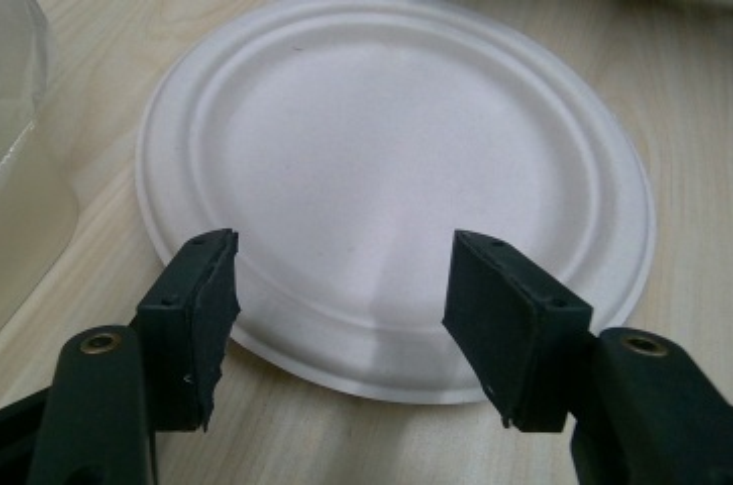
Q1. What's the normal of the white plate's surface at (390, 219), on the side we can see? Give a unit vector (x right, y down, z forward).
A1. (0.19, -0.50, -0.85)

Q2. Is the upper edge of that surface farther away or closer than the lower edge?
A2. farther away

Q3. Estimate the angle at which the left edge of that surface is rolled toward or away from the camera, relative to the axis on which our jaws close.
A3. 4 degrees toward the camera

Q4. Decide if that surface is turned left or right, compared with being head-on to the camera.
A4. right

